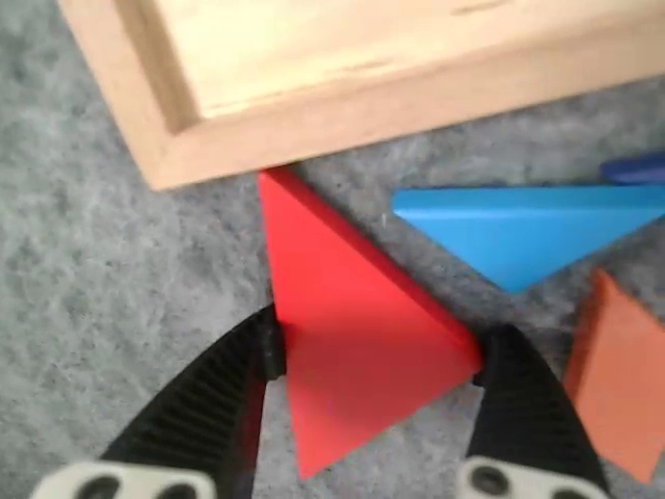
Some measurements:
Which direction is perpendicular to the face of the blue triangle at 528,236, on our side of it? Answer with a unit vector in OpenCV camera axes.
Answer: (-0.25, 0.61, -0.75)
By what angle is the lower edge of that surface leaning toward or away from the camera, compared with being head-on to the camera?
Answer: Away from the camera by 36°
